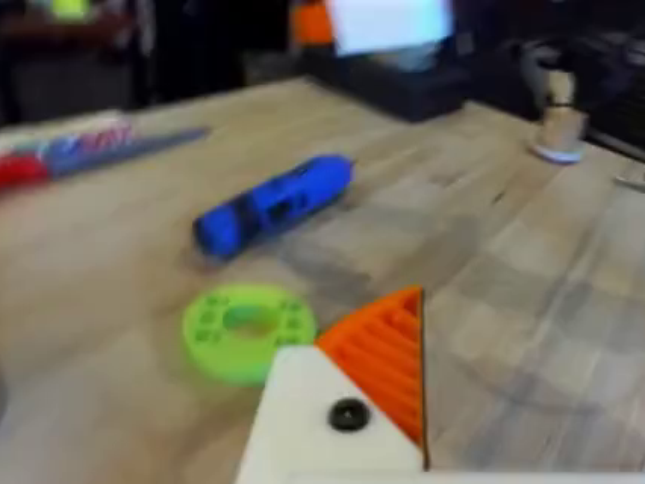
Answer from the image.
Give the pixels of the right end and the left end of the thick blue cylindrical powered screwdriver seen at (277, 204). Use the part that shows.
(353, 164) and (198, 245)

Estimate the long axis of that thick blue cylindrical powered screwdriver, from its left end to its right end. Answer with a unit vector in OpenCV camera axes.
x=0.65, y=-0.42, z=0.63

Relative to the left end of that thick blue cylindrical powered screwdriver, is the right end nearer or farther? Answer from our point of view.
Farther

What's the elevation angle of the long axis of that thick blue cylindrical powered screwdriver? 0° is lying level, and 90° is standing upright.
6°

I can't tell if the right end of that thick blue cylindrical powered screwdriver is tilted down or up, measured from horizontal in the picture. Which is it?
Up

